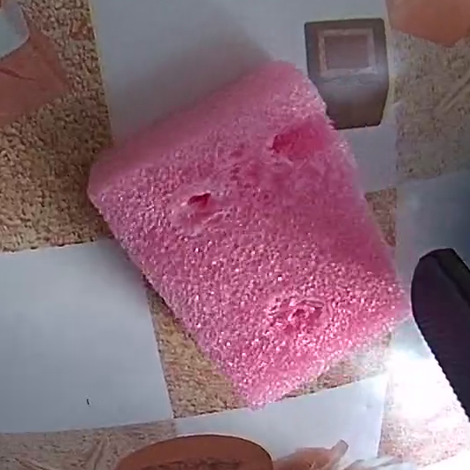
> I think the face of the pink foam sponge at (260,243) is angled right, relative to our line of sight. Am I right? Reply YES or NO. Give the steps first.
Normal (right, down, forward): (0.17, 0.43, -0.88)
Result: YES
